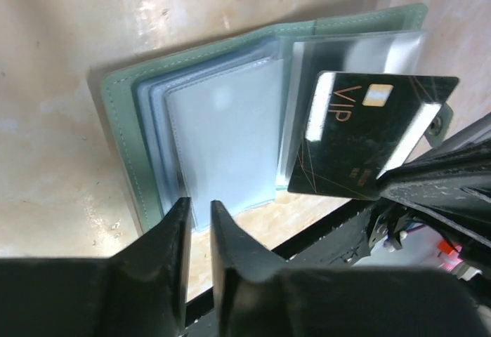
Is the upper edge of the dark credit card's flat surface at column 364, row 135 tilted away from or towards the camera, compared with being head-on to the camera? Towards
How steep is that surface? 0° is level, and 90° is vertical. 40 degrees
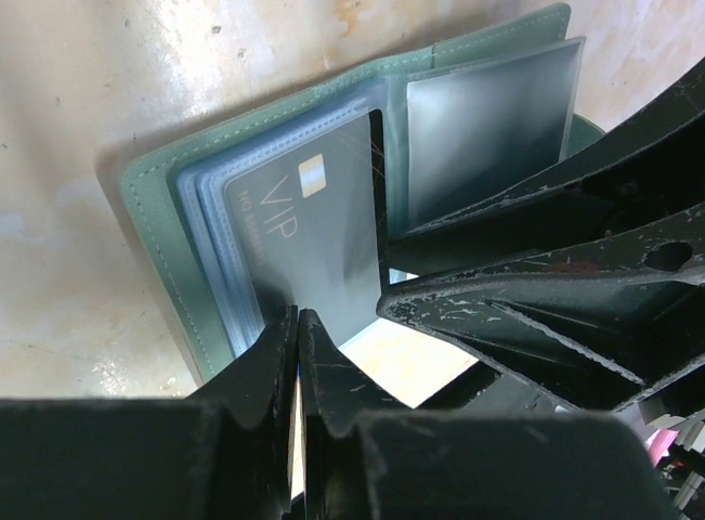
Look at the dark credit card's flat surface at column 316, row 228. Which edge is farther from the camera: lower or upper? Lower
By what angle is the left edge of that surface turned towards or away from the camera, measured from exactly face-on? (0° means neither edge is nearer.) Towards by 41 degrees
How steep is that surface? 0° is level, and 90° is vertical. 2 degrees
